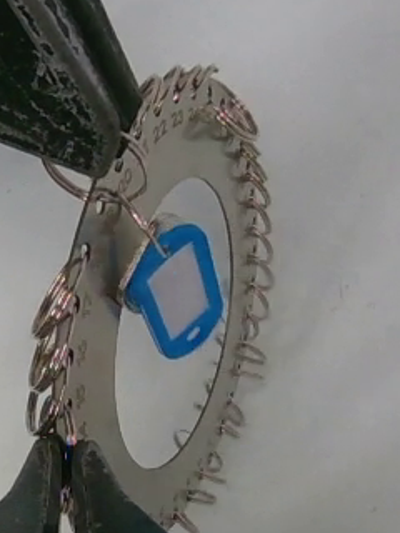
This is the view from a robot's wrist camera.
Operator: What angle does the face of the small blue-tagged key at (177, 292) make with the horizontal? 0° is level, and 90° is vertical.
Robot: 69°
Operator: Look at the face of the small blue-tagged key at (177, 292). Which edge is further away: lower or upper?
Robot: lower
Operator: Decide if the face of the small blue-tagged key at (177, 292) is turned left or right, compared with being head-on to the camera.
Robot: right
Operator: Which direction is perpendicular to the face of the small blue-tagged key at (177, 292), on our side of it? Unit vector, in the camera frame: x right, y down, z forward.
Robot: [0.73, 0.33, -0.60]
